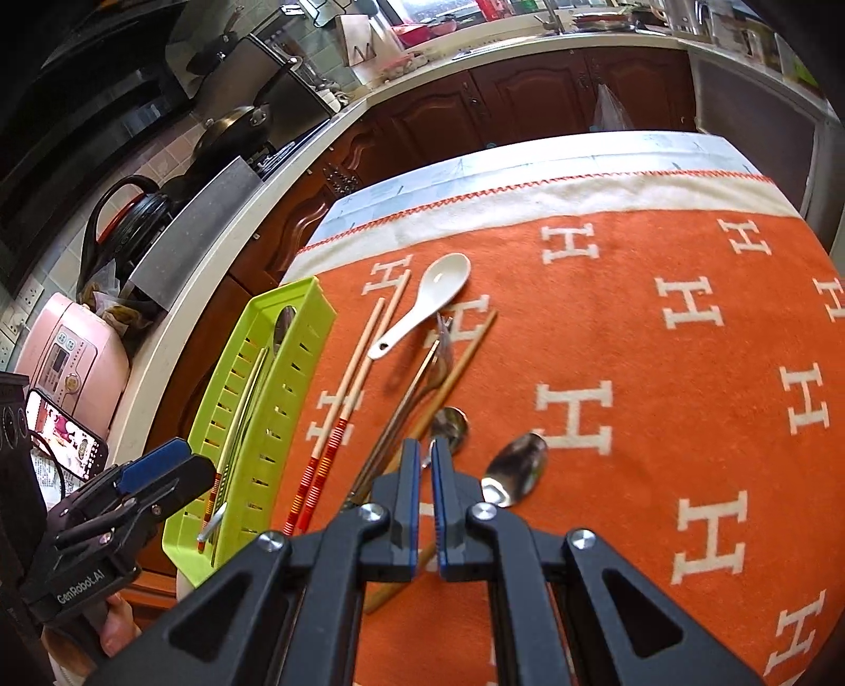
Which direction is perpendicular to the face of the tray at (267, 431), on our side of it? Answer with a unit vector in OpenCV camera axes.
(0.93, -0.03, -0.36)
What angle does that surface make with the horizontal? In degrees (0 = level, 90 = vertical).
83°
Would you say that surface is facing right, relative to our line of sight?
Yes
